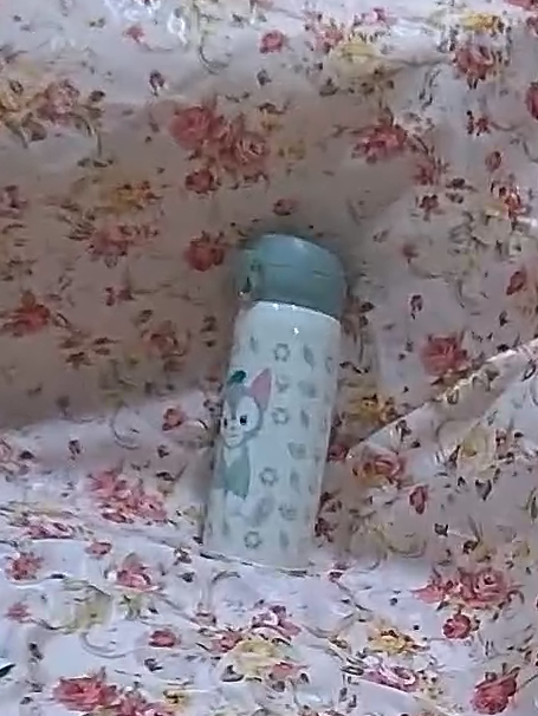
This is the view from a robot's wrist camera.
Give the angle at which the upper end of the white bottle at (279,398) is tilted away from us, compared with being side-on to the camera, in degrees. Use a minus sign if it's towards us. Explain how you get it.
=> Ends: upper (298,232); lower (251,563)
Axis, lower to upper (right, down, forward): x=0.16, y=-0.98, z=0.11
Result: 4
